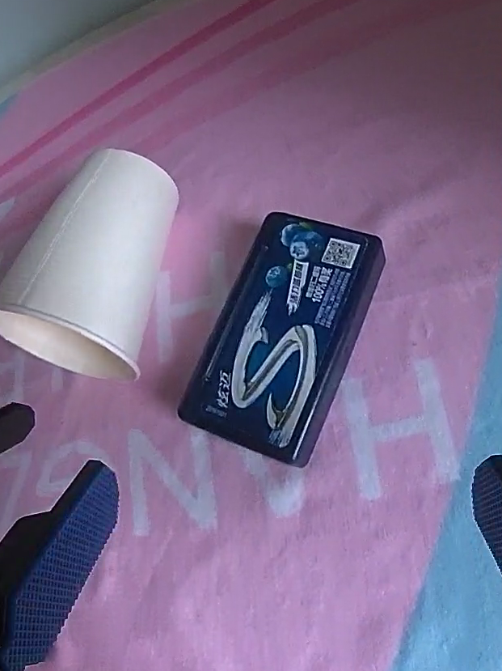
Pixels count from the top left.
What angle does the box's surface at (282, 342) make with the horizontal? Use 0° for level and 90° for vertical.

2°.

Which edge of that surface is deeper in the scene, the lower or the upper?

The upper edge.

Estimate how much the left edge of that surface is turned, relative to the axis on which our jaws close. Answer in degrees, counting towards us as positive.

-15

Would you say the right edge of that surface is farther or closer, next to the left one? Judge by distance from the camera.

Closer.

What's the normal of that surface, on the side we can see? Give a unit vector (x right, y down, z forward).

[-0.33, -0.33, -0.88]

